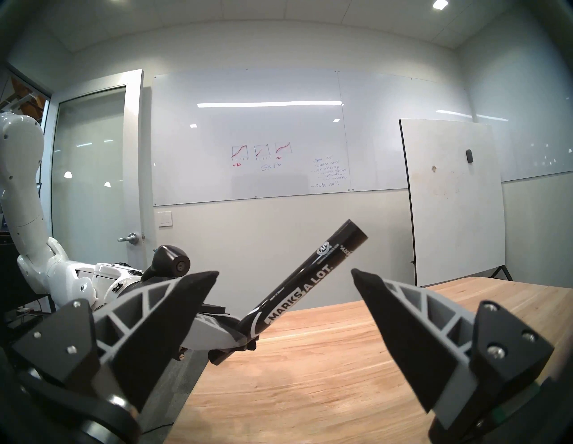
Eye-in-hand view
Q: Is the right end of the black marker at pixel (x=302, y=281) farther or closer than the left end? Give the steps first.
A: Ends: right (x=358, y=227); left (x=241, y=336)
Axis, left to right (right, down, forward): x=0.68, y=-0.71, z=-0.20
Result: Closer
